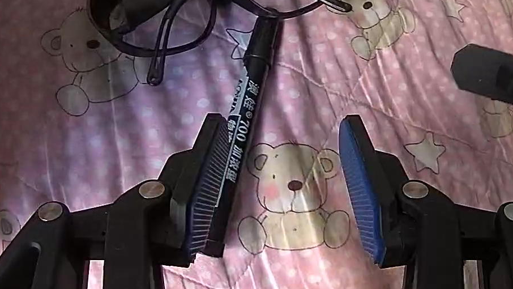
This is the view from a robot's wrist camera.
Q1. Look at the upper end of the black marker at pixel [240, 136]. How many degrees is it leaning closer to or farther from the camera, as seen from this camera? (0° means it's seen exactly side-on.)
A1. farther from the camera by 17 deg

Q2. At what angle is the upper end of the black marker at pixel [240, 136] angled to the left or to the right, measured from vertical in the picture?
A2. to the right by 13 deg

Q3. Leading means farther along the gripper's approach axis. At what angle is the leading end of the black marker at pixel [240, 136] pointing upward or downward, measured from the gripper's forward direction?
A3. upward by 42 deg

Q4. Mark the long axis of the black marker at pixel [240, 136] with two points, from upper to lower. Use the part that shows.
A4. [268, 15] and [214, 256]

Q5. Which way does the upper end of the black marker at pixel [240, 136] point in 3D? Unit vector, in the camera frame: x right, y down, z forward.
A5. [0.20, -0.95, 0.24]

